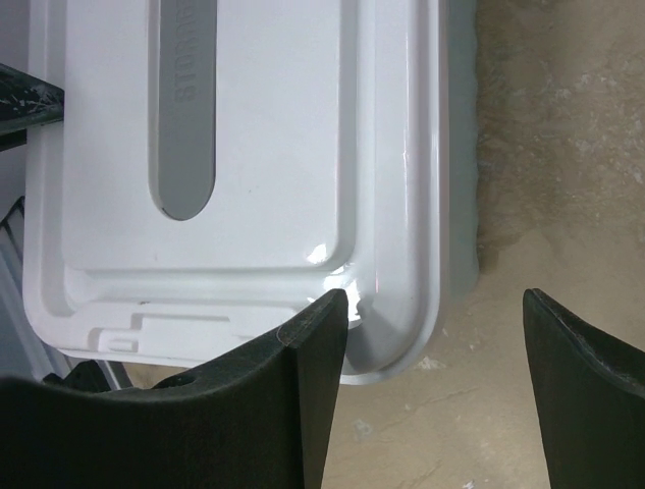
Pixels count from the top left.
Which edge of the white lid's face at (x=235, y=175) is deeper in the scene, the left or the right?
The left edge.
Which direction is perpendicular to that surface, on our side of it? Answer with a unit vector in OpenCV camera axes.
(-0.56, -0.06, -0.83)
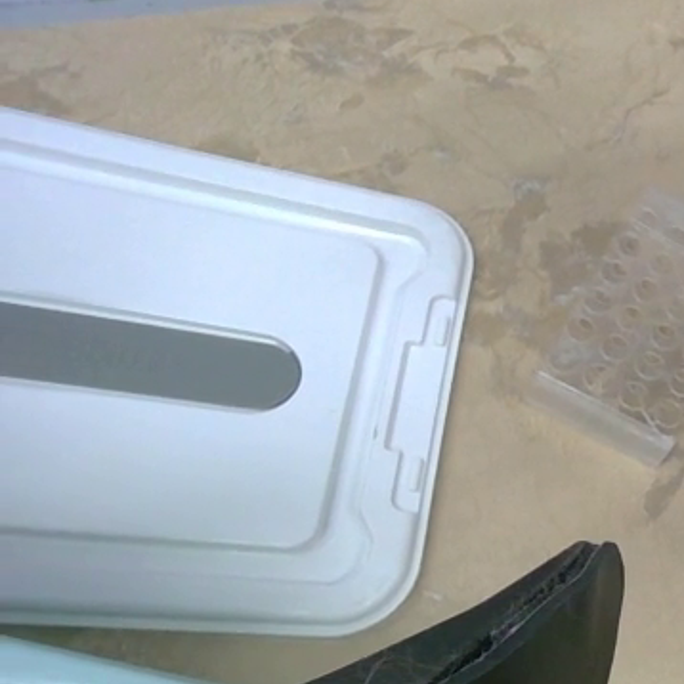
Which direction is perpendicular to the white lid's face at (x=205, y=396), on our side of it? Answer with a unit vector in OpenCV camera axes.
(-0.05, -0.41, -0.91)
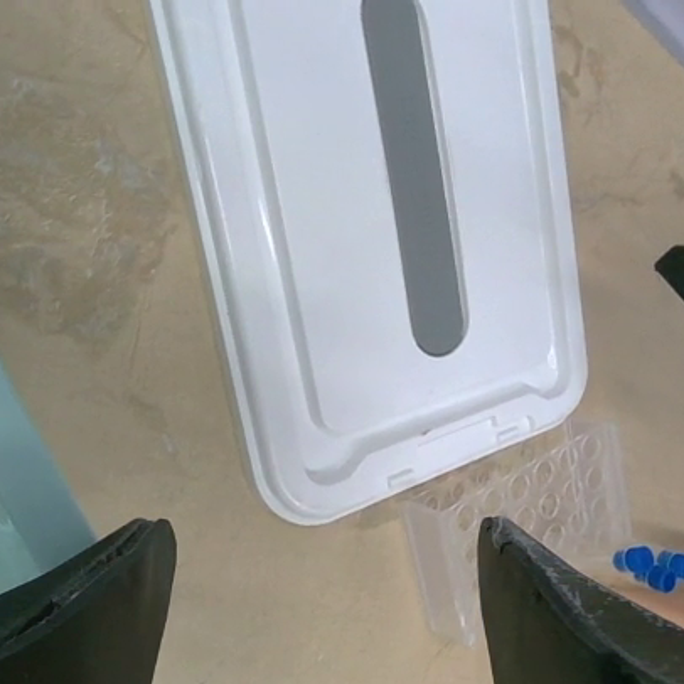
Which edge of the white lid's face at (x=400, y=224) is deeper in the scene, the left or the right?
The right edge.
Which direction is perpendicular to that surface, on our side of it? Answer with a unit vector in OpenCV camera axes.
(0.55, 0.03, -0.84)
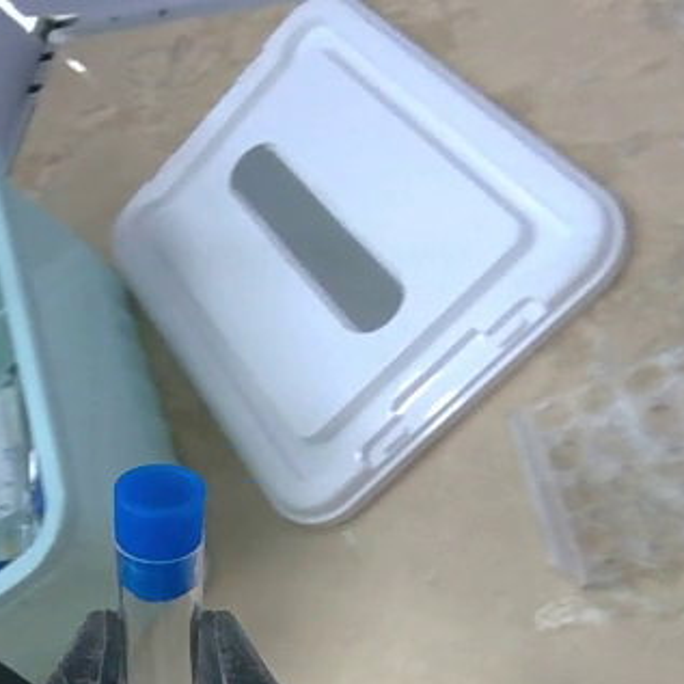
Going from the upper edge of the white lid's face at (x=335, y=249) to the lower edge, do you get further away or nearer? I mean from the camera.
Nearer.
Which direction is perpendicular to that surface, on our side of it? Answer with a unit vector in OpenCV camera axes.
(-0.48, -0.40, -0.78)
